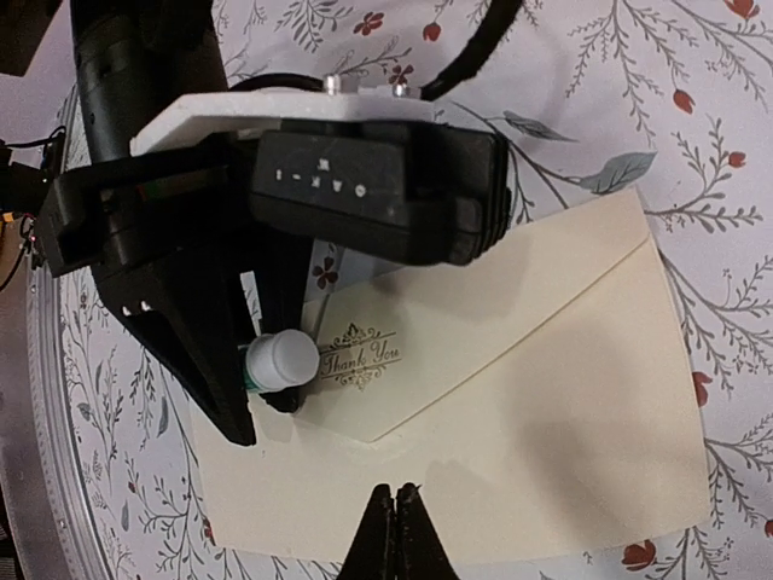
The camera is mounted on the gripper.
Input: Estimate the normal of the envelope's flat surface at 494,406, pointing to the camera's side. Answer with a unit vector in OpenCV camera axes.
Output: [-0.47, -0.14, -0.87]
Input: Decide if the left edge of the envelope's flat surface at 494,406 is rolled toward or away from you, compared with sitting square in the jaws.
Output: away from me
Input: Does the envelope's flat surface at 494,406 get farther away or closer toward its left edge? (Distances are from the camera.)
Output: farther away
